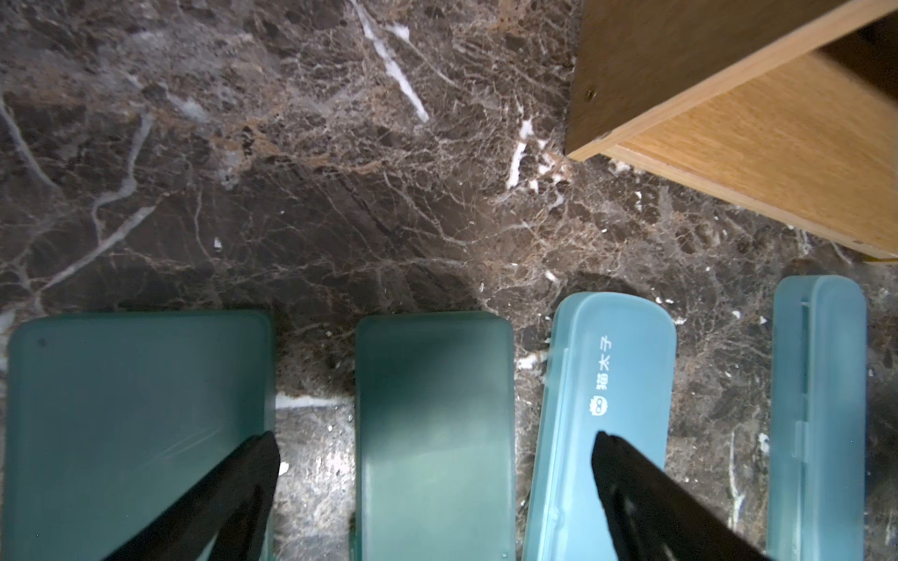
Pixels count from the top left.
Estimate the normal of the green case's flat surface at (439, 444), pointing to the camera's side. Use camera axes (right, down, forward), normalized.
[0.28, -0.02, -0.96]
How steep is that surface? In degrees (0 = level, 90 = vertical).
2 deg
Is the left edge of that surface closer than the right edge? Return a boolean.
true
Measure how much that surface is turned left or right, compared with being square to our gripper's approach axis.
17 deg right
